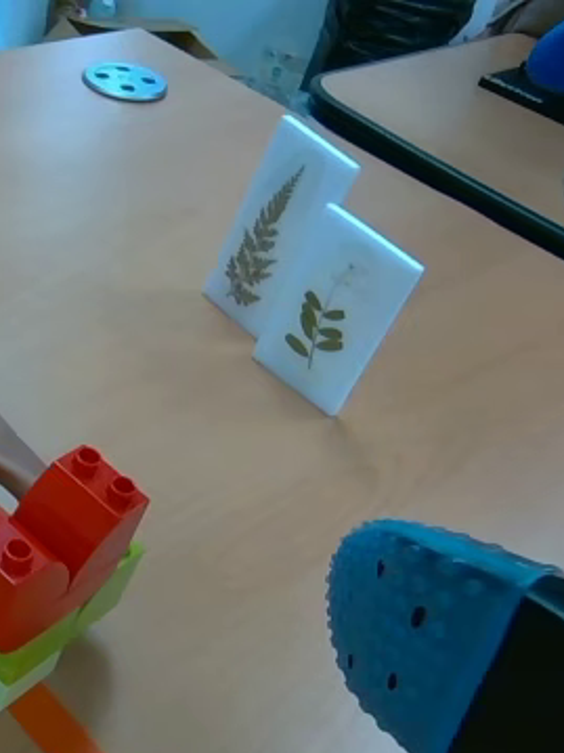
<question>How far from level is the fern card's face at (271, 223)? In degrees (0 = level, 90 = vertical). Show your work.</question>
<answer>Normal (right, down, forward): [-0.64, 0.21, -0.74]
Up: [0.38, -0.73, -0.57]
Result: 89°</answer>
